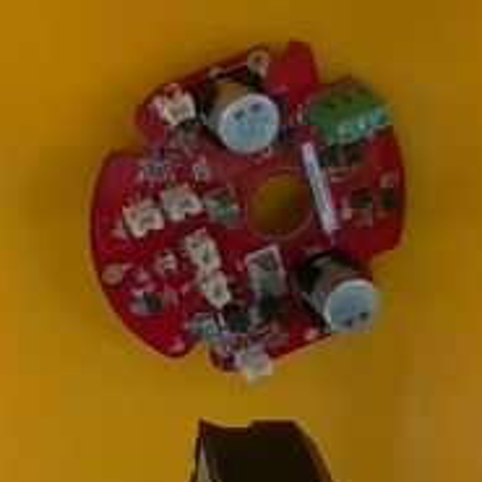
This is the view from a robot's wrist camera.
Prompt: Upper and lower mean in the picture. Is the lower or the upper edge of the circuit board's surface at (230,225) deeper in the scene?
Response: The lower edge

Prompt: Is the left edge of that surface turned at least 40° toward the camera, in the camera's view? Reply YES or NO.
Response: NO

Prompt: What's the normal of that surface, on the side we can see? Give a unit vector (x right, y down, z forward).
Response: [0.40, 0.41, -0.82]

